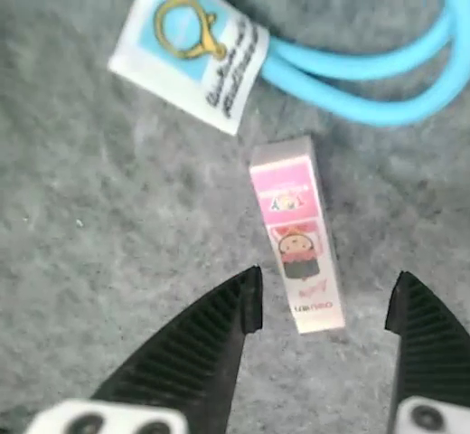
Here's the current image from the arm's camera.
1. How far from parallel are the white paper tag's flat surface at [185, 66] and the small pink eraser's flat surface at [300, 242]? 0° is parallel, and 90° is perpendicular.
36 degrees.
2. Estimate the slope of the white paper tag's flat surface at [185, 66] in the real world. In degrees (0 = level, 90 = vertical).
35 degrees.
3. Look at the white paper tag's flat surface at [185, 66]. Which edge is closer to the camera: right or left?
Left.
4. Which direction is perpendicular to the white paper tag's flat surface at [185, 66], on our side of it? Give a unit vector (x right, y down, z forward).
[0.32, 0.11, -0.94]
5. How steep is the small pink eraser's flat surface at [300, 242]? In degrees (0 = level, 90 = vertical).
4 degrees.
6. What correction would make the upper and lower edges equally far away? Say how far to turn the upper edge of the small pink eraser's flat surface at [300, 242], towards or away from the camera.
Turn it 34 degrees away from the camera.
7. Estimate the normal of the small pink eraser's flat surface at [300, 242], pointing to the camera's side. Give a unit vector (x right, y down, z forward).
[-0.15, 0.51, -0.85]
